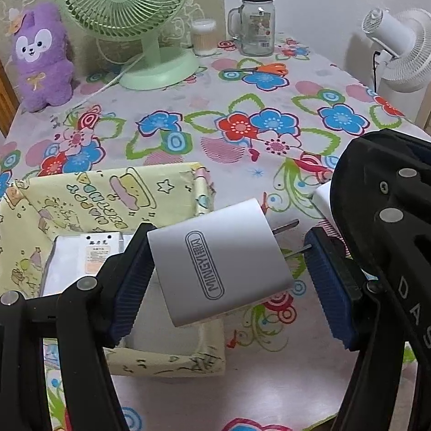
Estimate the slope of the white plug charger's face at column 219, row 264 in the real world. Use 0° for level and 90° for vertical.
11°
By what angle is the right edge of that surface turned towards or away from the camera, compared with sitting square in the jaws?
1° towards the camera
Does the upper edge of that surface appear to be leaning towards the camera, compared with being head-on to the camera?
no
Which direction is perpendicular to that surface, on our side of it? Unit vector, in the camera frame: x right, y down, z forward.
x=-0.05, y=-0.40, z=-0.91
